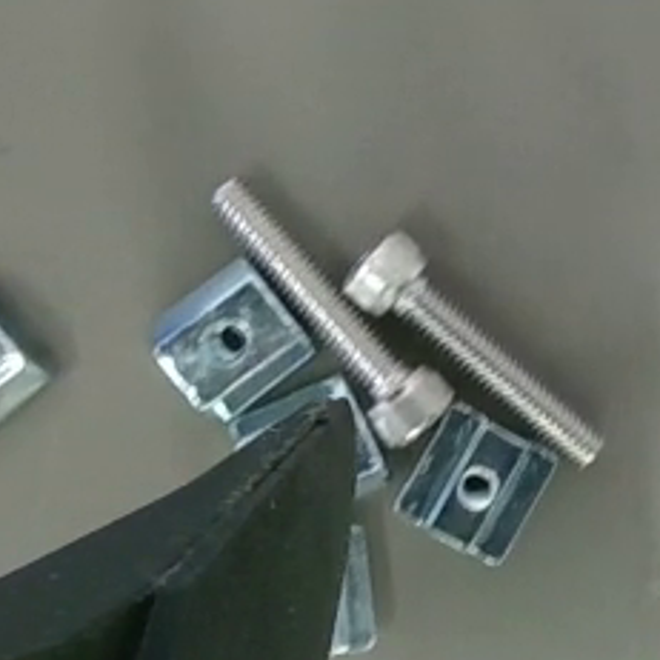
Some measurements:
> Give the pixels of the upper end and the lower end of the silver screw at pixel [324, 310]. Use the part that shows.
[218, 188] and [427, 428]
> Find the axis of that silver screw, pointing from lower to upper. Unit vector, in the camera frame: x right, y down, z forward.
(-0.65, -0.76, 0.03)
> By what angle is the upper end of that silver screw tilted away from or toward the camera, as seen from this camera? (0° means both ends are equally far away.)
3 degrees away.
